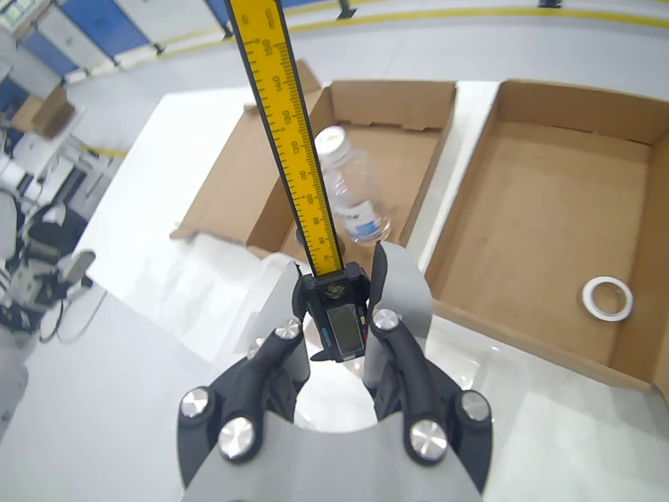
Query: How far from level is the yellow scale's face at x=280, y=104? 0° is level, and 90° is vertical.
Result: 58°
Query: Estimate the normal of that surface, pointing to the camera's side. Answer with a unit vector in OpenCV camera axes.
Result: x=0.20, y=0.45, z=-0.87
